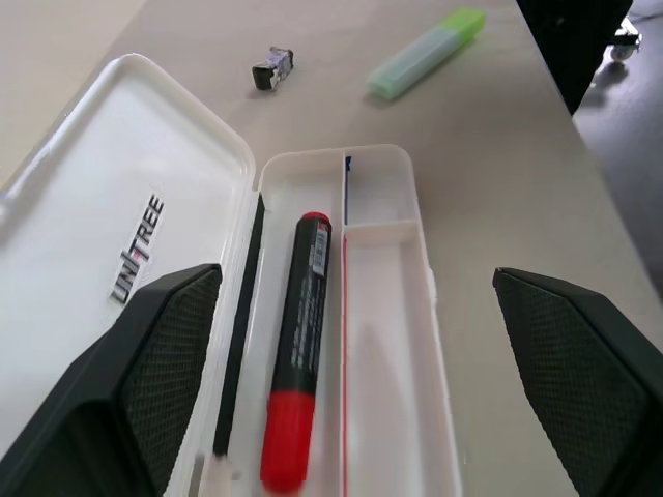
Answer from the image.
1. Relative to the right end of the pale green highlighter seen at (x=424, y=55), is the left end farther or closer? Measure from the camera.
closer
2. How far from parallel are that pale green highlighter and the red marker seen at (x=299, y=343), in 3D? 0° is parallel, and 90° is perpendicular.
41 deg
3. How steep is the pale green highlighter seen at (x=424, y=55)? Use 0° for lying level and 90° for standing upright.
6 deg
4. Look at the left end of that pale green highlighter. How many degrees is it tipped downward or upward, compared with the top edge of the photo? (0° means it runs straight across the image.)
downward by 37 deg
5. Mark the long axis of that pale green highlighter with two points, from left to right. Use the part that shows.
(x=372, y=94) and (x=483, y=10)
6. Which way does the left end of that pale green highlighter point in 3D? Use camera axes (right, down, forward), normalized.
x=-0.71, y=0.64, z=-0.31
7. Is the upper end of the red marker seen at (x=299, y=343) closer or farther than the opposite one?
farther
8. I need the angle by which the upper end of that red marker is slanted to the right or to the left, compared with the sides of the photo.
to the right by 8 deg
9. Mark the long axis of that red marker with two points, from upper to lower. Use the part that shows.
(x=317, y=212) and (x=279, y=492)
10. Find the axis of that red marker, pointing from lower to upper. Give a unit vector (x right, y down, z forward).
x=0.08, y=-0.80, z=0.59
